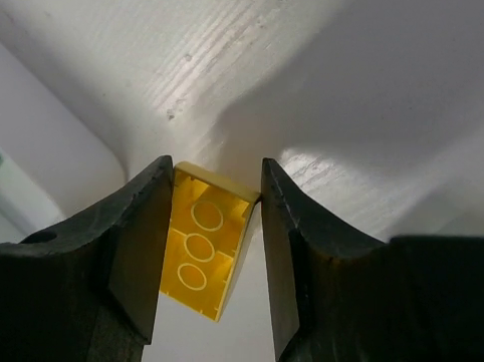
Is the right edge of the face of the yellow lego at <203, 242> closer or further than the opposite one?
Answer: closer
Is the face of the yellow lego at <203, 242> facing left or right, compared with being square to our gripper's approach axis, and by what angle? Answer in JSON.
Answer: {"direction": "left", "degrees": 18}
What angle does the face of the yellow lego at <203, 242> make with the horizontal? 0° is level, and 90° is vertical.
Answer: 11°
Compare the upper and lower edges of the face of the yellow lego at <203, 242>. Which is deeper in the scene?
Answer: lower
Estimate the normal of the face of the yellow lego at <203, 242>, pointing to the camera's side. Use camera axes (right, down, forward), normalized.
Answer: x=-0.24, y=0.36, z=-0.90
